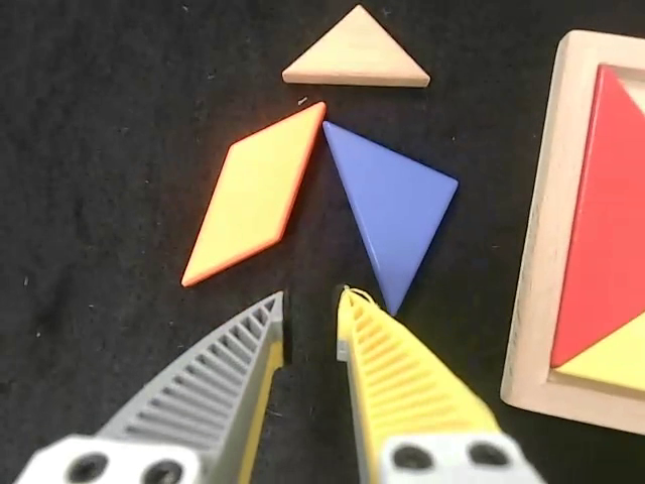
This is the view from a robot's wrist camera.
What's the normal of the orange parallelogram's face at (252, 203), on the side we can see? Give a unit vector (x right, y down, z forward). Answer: (-0.04, -0.07, -1.00)
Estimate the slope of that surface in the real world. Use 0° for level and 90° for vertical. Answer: 1 degree
